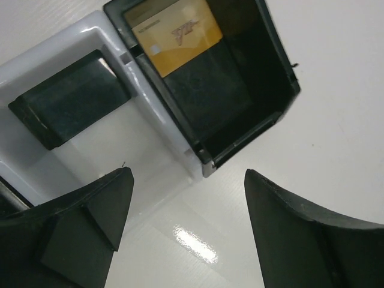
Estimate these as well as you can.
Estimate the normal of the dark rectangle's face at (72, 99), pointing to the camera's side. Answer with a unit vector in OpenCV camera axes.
(0.30, 0.29, -0.91)
